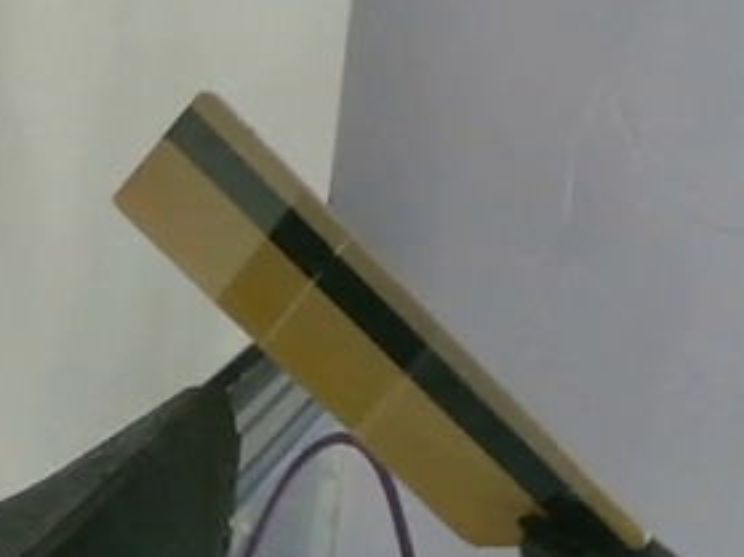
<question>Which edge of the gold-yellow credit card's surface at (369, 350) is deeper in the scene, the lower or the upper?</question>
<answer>the lower edge</answer>
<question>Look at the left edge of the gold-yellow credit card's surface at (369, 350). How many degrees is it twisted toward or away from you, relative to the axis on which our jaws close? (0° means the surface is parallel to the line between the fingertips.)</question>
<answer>away from me by 9°</answer>
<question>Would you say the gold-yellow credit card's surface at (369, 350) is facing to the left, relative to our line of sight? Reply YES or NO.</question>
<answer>YES</answer>
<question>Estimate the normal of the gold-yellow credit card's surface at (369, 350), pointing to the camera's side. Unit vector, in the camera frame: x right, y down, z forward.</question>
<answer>x=-0.26, y=0.50, z=-0.83</answer>
